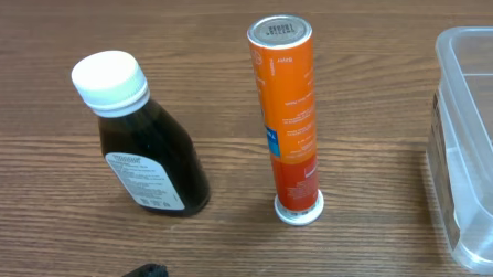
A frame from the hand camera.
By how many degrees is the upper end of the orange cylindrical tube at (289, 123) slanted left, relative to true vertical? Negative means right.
1
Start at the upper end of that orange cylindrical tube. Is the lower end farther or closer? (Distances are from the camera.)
farther
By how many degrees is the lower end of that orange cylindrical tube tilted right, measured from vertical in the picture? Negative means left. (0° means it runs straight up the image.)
8
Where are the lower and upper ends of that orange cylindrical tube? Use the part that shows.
(303, 224) and (275, 15)
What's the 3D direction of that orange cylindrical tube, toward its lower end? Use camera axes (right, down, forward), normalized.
(0.18, 0.70, 0.70)
